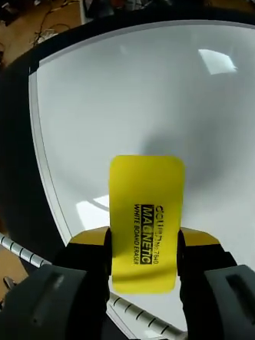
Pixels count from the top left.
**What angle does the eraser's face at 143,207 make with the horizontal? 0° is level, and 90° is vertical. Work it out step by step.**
Normal (right, down, forward): [0.02, -0.05, -1.00]
Up: [-0.11, 0.02, -0.99]
Result: 8 degrees

